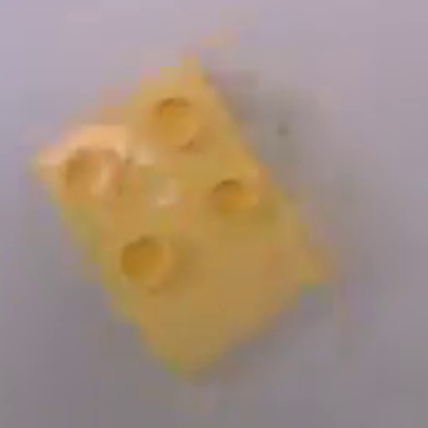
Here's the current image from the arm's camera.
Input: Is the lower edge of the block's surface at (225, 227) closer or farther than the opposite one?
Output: farther
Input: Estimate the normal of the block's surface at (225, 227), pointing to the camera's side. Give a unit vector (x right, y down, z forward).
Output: x=0.09, y=0.21, z=-0.97
